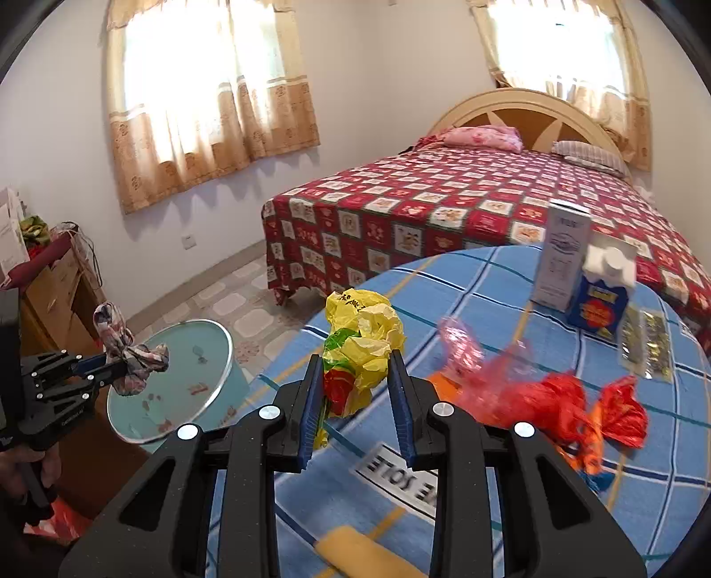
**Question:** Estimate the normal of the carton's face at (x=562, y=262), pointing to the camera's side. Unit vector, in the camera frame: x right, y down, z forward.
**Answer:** (-0.68, 0.46, -0.57)

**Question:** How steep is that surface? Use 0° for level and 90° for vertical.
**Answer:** 89 degrees.

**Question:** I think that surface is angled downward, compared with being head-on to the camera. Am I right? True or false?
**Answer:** True.

